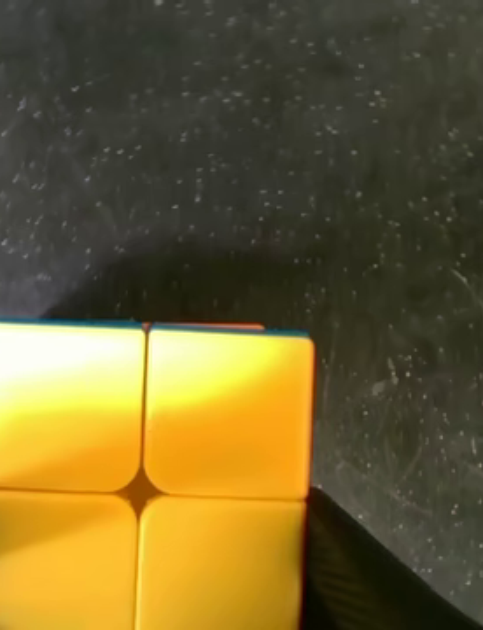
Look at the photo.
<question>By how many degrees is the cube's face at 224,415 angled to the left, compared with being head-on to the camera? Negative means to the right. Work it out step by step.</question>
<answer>Normal (right, down, forward): (0.20, -0.06, -0.98)
Result: -10</answer>
